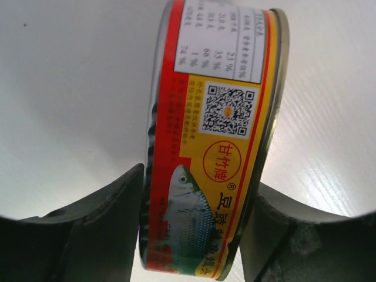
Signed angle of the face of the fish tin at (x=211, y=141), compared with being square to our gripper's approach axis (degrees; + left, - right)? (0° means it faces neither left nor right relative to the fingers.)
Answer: -2
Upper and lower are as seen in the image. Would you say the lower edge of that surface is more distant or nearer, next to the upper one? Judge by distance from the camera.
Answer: More distant
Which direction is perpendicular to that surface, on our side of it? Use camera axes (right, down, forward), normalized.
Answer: [0.02, 0.33, -0.94]
